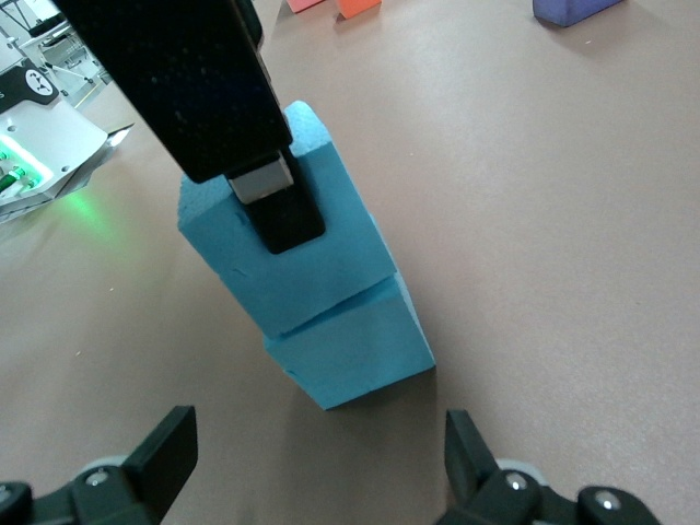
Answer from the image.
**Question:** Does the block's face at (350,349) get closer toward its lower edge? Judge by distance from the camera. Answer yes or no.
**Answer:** No.

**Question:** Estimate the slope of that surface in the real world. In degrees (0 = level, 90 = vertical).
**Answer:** 89 degrees.

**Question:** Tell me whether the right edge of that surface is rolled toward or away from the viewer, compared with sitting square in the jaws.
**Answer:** Away from the viewer.

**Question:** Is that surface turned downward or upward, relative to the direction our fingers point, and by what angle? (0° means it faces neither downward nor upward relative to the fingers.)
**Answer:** 34 degrees downward.

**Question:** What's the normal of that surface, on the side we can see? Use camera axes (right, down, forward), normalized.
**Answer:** x=0.17, y=0.63, z=-0.75

